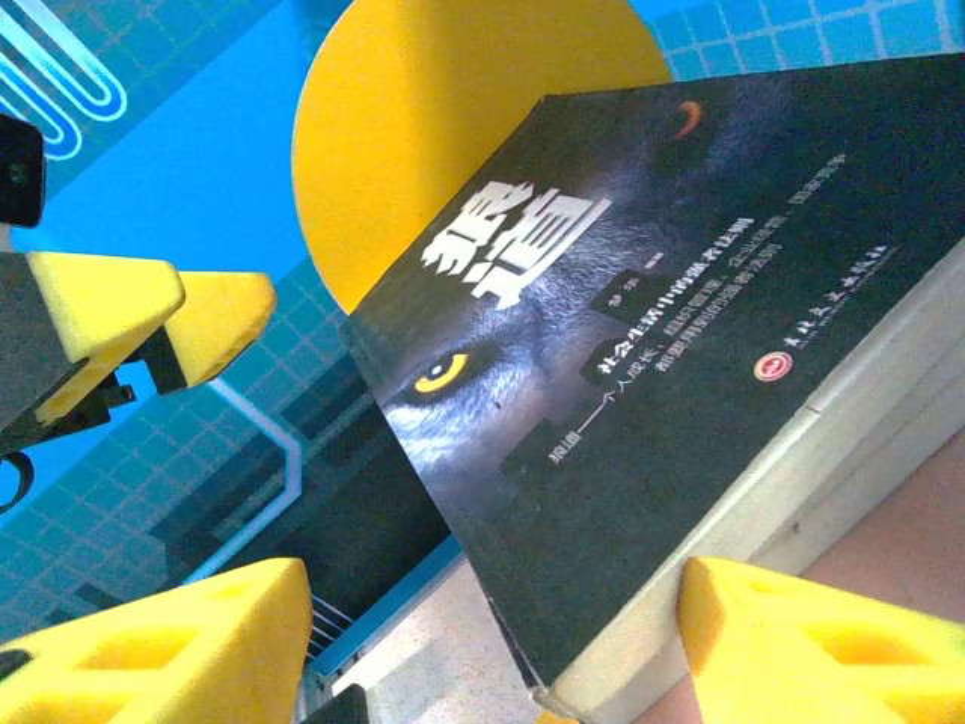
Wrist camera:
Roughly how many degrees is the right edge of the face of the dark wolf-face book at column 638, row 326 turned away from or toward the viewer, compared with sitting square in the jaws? 35 deg toward.
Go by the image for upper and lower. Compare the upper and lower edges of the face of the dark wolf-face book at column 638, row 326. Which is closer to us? Lower.
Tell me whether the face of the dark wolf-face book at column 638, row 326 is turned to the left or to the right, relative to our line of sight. Left.
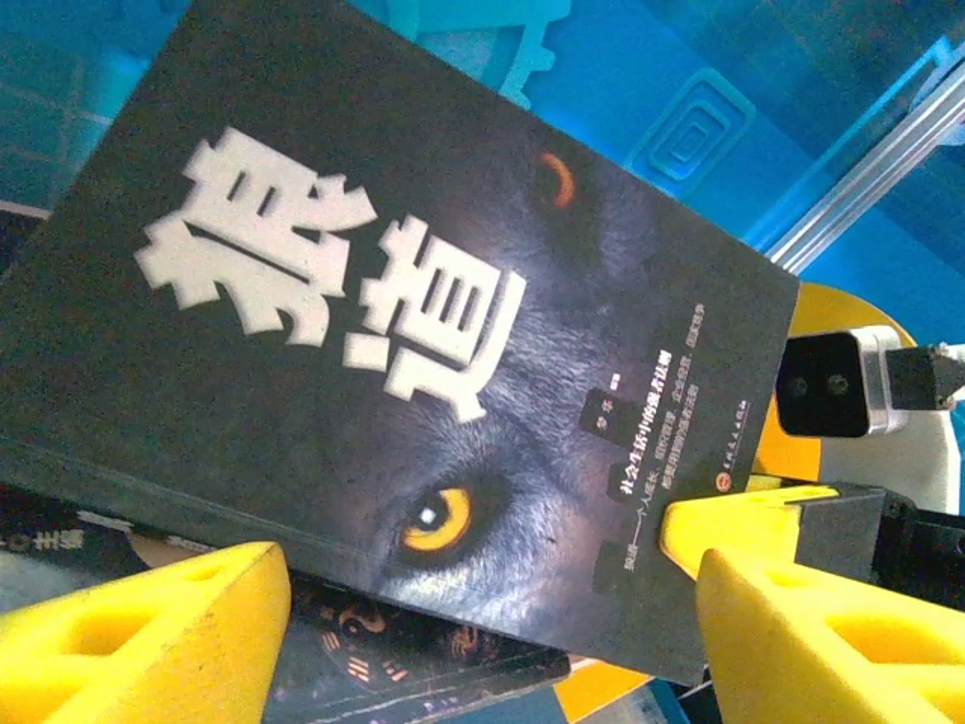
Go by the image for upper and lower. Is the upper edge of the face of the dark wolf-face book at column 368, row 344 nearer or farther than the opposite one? Farther.
